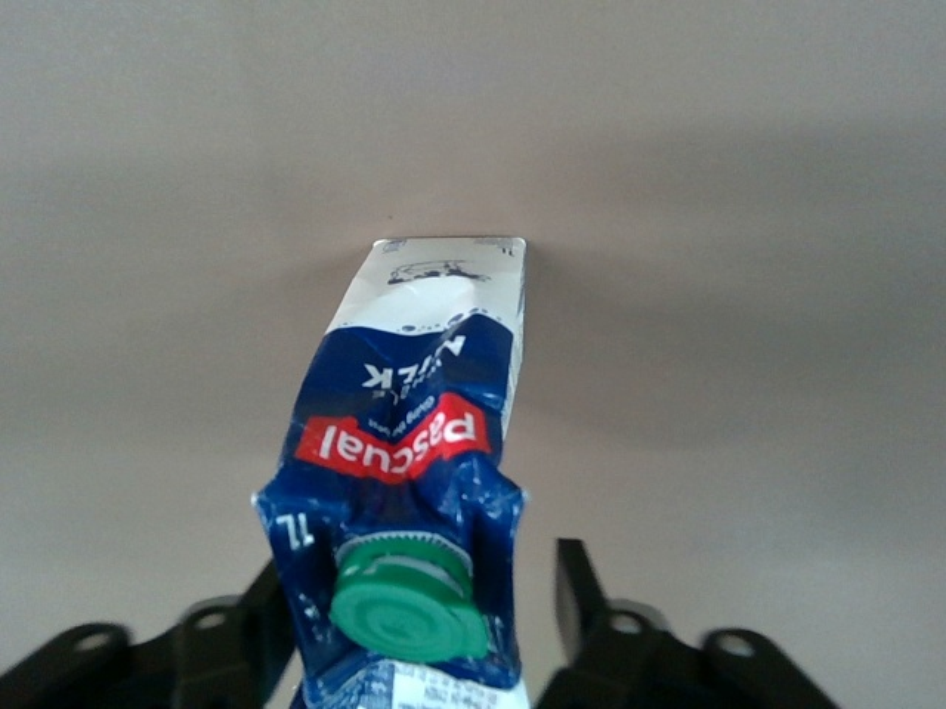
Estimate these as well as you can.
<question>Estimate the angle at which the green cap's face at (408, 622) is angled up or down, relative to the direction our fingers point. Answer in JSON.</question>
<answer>{"direction": "down", "degrees": 27}</answer>
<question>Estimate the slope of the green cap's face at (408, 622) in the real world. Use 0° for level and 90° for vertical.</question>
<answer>8°</answer>
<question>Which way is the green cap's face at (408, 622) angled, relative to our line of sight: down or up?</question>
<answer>Down</answer>
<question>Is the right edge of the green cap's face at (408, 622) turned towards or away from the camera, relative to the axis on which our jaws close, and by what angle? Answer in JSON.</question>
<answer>{"direction": "towards", "degrees": 10}</answer>
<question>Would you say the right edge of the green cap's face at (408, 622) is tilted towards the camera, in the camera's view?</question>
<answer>Yes</answer>
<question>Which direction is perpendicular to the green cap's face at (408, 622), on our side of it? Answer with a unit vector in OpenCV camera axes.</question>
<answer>(-0.16, 0.54, -0.82)</answer>
